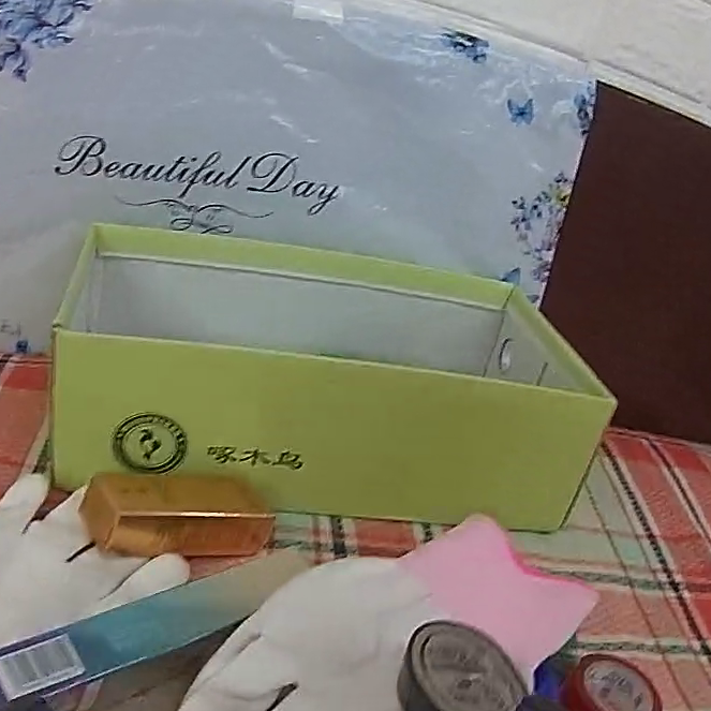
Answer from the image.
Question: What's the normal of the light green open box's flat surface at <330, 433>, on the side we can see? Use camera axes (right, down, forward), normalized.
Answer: x=0.17, y=0.47, z=-0.87

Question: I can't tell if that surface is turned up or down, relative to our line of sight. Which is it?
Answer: Down.

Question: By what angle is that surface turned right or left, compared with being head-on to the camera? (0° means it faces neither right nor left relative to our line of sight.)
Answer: Right by 10 degrees.

